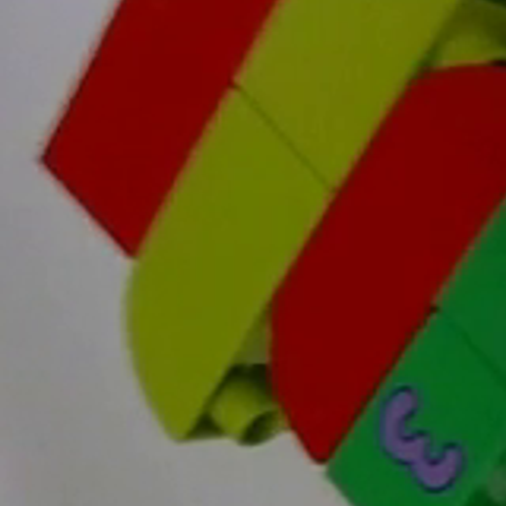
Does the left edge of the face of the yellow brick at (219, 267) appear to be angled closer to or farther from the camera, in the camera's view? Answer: farther
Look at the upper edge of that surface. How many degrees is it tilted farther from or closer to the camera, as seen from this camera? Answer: closer by 3°
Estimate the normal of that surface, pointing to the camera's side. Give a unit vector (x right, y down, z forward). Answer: [-0.72, 0.02, -0.69]
